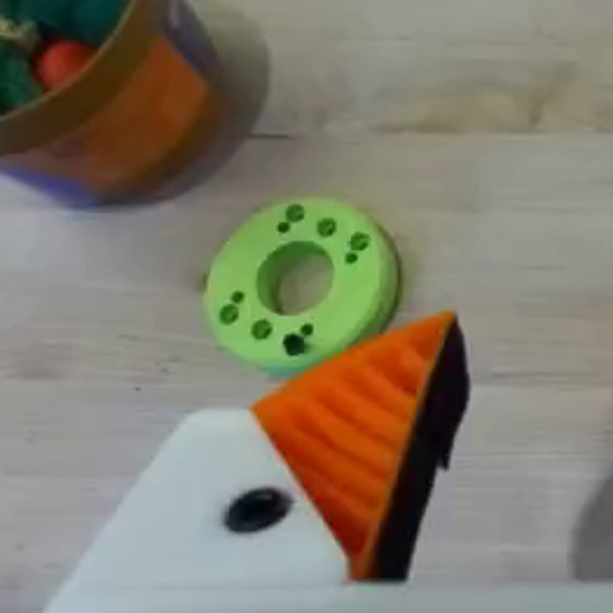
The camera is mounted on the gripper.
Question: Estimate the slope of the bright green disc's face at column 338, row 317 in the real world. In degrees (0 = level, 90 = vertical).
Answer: 1 deg.

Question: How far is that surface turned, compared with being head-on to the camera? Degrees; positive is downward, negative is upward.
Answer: -19

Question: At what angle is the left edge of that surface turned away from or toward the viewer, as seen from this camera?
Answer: Away from the viewer by 23 deg.

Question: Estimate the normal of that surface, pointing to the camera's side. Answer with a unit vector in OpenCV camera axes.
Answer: [-0.41, -0.31, -0.86]

